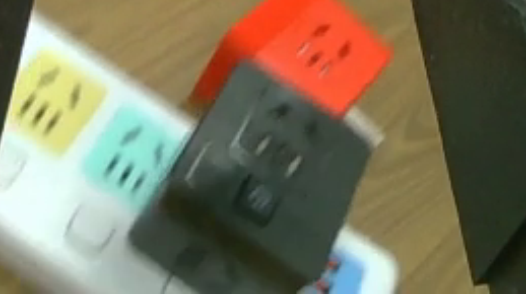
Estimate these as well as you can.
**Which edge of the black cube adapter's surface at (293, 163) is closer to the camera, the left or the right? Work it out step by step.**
Normal (right, down, forward): x=0.35, y=-0.39, z=-0.85
Result: Left.

